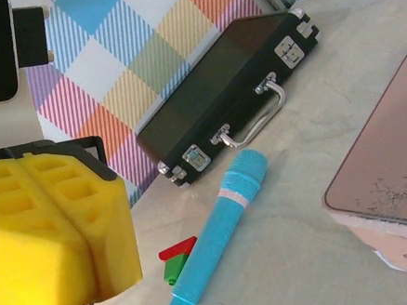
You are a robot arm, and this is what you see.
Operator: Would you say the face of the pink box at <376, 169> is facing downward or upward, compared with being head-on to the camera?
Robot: up
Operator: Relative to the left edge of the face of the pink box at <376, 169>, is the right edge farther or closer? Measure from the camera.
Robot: closer
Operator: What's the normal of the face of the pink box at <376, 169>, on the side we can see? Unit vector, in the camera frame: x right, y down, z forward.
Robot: [-0.66, -0.58, -0.47]
